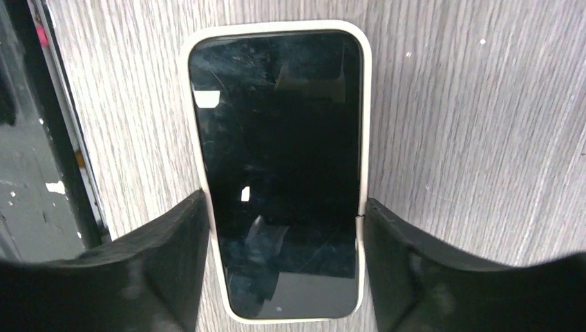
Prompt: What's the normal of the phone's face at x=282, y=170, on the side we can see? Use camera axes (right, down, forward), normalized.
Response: (-0.02, 0.31, -0.95)

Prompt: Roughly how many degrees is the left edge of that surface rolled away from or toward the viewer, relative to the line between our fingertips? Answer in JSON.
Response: {"direction": "away", "degrees": 1}

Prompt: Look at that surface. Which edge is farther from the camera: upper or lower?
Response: The lower edge.

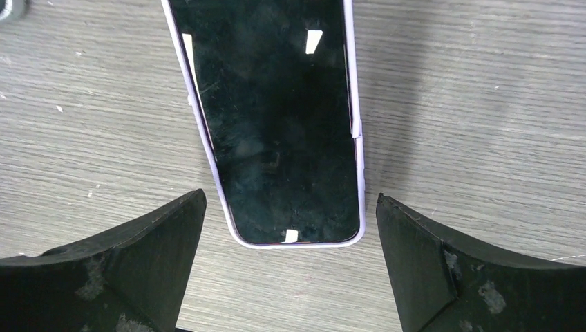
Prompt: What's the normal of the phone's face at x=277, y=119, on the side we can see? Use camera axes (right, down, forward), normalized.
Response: (-0.13, 0.42, -0.90)

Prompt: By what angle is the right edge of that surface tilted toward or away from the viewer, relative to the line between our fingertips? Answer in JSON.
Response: {"direction": "toward", "degrees": 7}

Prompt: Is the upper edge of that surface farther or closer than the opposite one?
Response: Closer.

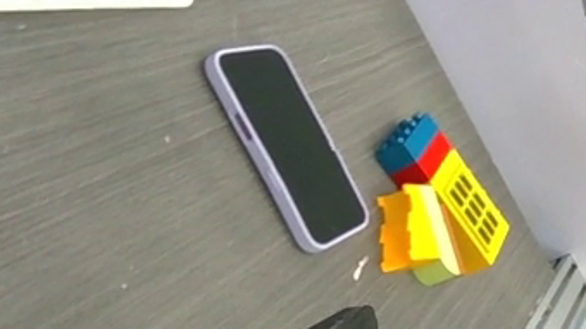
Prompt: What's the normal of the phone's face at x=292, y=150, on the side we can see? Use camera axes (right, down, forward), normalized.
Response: (0.67, -0.39, -0.64)

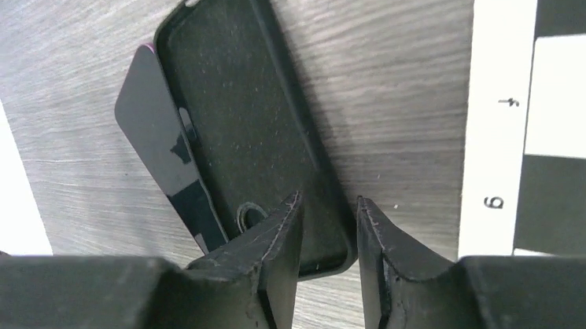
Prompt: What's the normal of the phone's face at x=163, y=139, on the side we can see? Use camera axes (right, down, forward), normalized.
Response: (-0.62, 0.26, -0.74)

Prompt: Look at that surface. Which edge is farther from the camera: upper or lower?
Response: The lower edge.

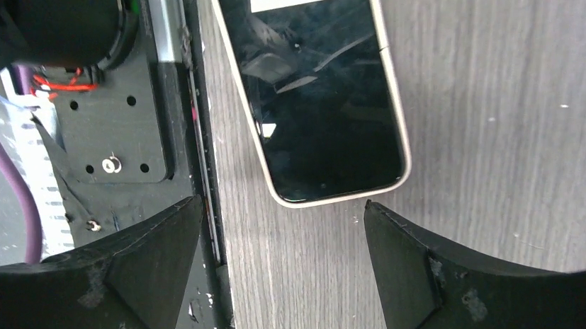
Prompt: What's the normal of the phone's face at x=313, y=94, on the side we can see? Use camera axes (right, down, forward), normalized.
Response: (-0.15, 0.26, -0.95)

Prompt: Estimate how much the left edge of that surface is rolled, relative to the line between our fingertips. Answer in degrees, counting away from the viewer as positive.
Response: 10

